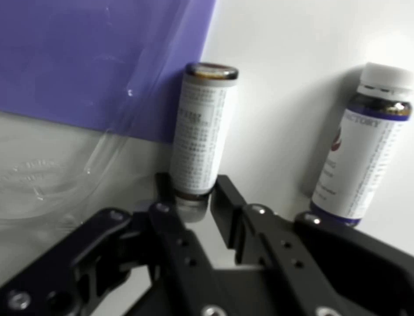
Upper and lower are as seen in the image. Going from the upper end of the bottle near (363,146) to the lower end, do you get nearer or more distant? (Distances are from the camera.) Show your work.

Ends: lower (332,219); upper (397,66)
Axis, upper to lower (right, down, forward): (-0.22, 0.93, 0.30)
Result: more distant

